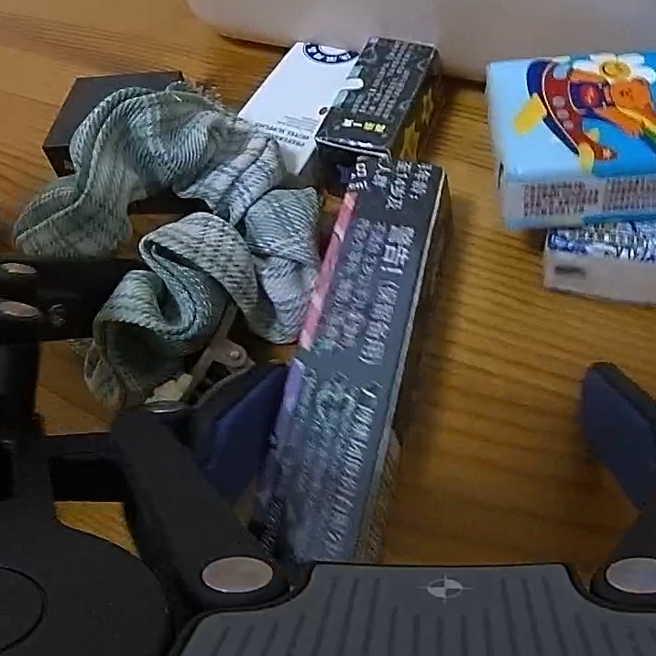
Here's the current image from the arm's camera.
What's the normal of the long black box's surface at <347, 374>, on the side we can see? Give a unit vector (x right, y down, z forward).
[-0.08, -0.48, -0.87]
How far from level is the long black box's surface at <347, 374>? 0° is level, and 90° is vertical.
4°.
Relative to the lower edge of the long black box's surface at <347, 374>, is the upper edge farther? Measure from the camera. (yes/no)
Yes.
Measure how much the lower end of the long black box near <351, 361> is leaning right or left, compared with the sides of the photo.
Left by 14°.
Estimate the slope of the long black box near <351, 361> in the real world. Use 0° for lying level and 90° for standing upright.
1°.
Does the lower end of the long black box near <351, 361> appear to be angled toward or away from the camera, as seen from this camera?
Toward.
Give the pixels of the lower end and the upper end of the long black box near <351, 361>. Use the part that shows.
<302, 564> and <405, 157>
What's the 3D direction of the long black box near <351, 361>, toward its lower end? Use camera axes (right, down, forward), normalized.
[-0.25, 0.86, -0.45]
